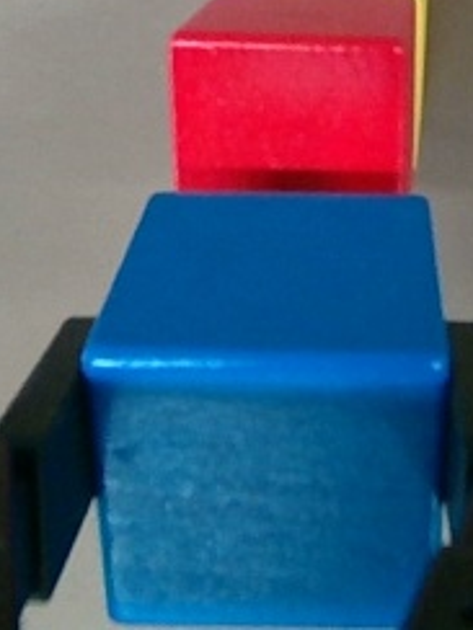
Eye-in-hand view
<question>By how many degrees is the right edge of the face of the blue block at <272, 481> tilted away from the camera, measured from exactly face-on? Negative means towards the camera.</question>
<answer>-8</answer>
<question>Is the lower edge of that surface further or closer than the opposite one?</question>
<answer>Further</answer>
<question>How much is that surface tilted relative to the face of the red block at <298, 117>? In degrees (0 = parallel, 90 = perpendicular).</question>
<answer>6 degrees</answer>
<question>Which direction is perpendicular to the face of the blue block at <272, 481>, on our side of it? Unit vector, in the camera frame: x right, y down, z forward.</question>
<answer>[-0.14, 0.50, -0.85]</answer>
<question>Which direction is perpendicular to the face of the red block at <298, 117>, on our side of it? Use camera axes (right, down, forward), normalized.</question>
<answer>[-0.23, 0.48, -0.84]</answer>
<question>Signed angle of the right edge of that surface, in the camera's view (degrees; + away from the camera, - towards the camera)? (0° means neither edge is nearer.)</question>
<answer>-11</answer>
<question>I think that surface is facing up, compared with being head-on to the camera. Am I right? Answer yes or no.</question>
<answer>No</answer>
